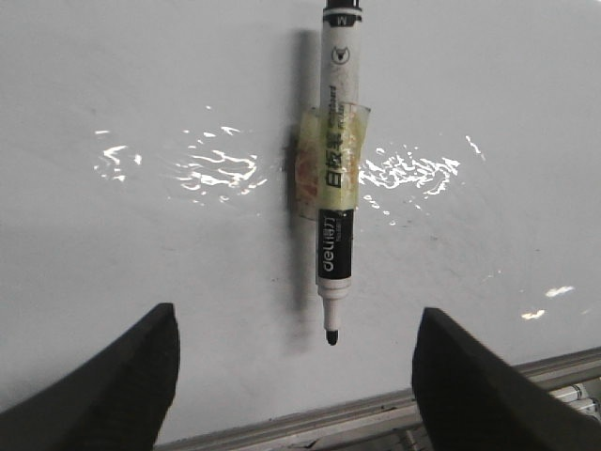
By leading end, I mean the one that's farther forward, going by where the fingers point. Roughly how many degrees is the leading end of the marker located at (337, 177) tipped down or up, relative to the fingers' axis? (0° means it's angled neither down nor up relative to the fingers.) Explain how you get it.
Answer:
Ends: upper (344, 0); lower (331, 345)
Axis, lower to upper (right, down, forward): [0.03, -0.99, -0.11]
Fingers: [-0.01, -0.39, 0.92]
Result: Up by 73 degrees
